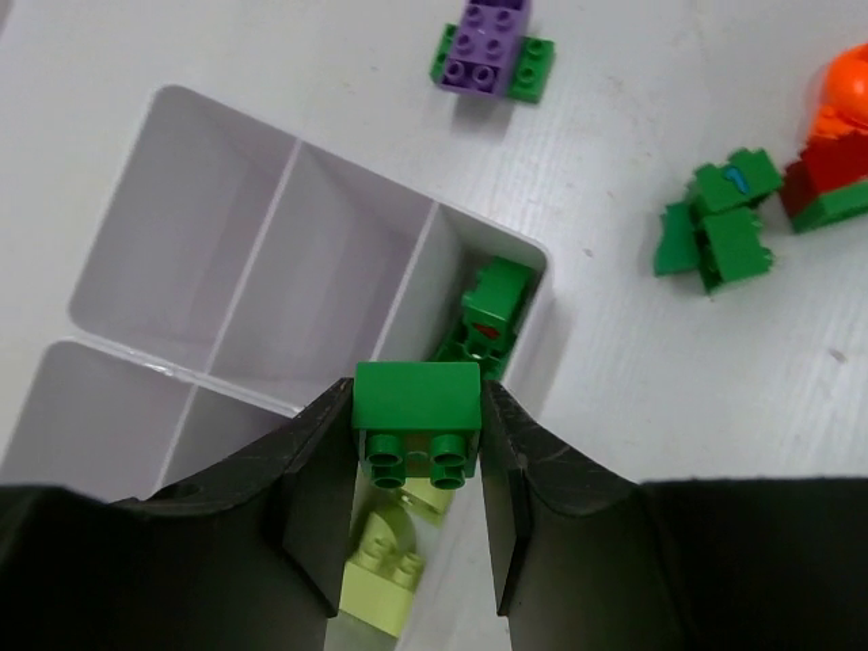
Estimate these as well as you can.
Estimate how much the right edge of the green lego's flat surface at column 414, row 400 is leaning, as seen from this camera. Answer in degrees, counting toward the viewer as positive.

2

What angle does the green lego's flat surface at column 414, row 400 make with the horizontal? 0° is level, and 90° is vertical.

31 deg

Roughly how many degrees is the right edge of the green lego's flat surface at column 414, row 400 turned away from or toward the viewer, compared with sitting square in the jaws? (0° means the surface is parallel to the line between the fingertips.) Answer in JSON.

{"direction": "away", "degrees": 1}

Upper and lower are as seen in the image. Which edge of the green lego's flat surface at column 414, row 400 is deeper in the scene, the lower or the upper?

upper

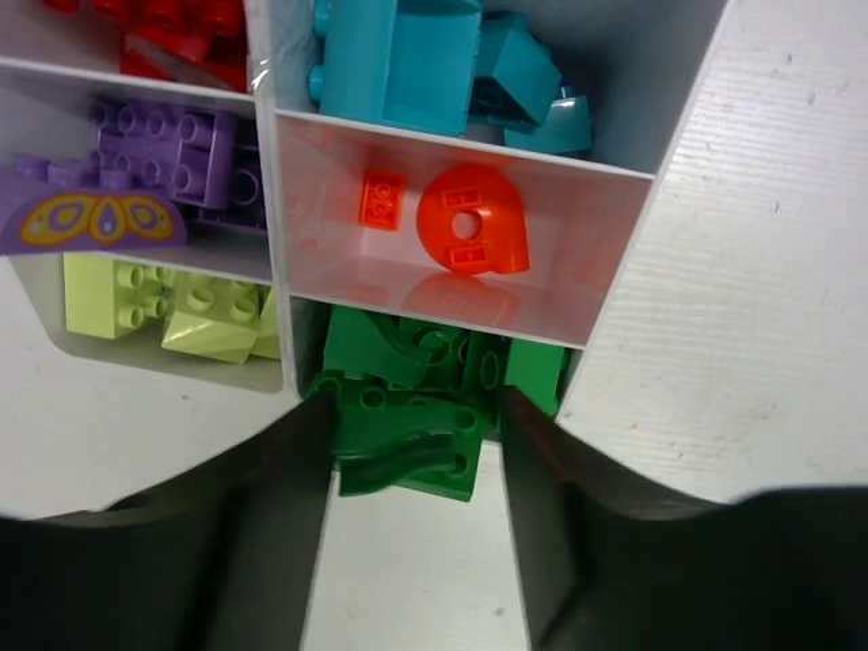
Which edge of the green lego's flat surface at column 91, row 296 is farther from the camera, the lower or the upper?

lower

